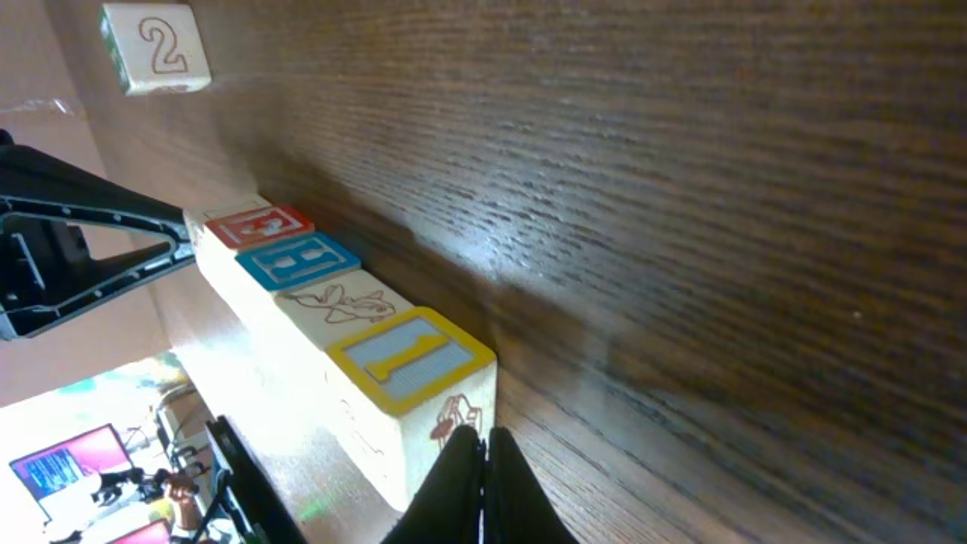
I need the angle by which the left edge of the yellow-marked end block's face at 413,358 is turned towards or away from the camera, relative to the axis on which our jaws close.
0°
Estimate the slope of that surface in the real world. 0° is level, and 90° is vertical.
88°
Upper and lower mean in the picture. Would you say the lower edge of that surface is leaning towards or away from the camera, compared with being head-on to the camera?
Towards the camera
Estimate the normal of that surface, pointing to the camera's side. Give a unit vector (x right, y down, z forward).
(0.01, -0.86, -0.50)
